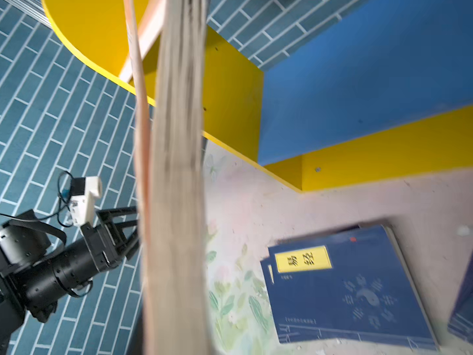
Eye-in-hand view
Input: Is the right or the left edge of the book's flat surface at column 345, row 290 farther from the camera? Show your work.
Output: Normal (right, down, forward): [-0.69, -0.26, -0.67]
Result: Left.
